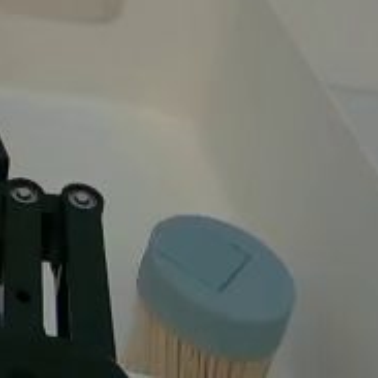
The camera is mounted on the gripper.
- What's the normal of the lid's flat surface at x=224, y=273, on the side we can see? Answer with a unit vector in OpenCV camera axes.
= x=0.25, y=-0.71, z=-0.66
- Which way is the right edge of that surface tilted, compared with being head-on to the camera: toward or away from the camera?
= Away
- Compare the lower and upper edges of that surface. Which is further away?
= Upper
